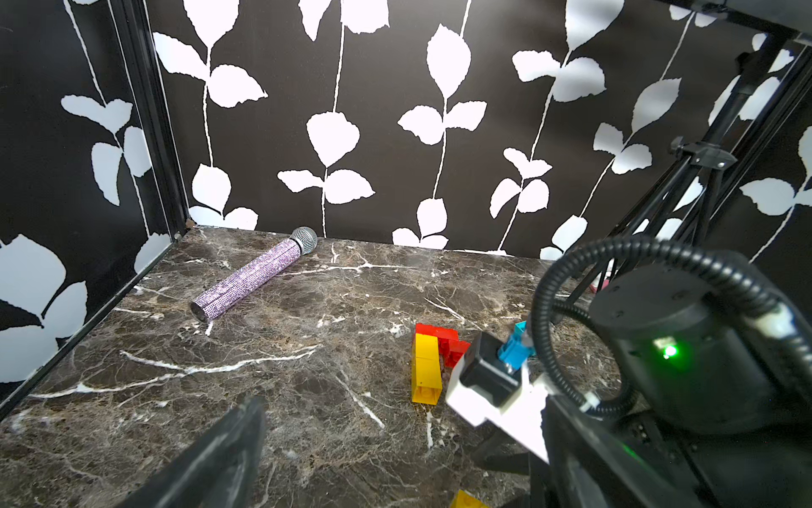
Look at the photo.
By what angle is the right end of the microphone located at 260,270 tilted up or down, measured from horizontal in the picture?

Up by 35°.

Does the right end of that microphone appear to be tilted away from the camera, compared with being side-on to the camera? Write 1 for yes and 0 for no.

1

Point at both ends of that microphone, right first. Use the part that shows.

315,232 and 195,316

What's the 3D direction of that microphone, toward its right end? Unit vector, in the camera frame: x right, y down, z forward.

x=0.38, y=-0.47, z=0.79

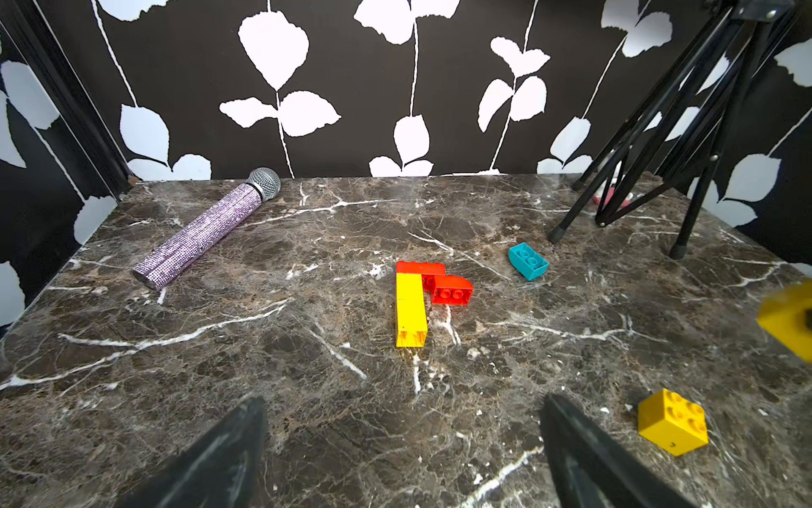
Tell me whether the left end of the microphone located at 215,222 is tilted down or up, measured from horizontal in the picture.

Down.

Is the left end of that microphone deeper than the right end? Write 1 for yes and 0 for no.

0

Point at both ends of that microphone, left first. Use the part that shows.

142,283 and 275,172

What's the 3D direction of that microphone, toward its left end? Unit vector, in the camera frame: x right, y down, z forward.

x=-0.32, y=0.67, z=-0.67

